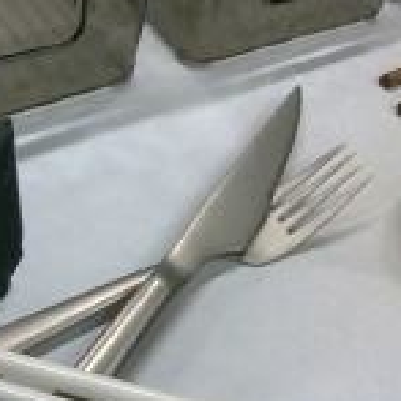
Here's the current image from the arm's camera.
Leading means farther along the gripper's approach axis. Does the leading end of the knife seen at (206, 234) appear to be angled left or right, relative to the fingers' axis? Right
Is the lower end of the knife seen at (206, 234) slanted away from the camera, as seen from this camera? Nope
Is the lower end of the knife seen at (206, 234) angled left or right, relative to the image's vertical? Left
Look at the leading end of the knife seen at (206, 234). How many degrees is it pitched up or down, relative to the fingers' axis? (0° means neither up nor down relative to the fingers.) 19 degrees up
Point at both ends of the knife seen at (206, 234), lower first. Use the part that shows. (89, 378) and (314, 101)
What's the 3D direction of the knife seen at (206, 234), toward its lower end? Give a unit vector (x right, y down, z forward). [-0.53, 0.60, -0.61]
